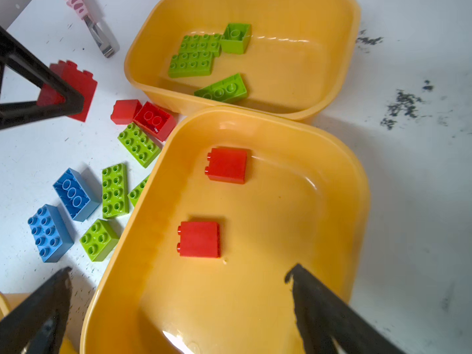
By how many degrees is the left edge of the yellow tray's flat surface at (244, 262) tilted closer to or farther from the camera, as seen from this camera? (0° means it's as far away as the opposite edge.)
farther by 3°

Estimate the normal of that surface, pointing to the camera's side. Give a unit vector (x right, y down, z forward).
x=-0.08, y=-0.28, z=-0.96

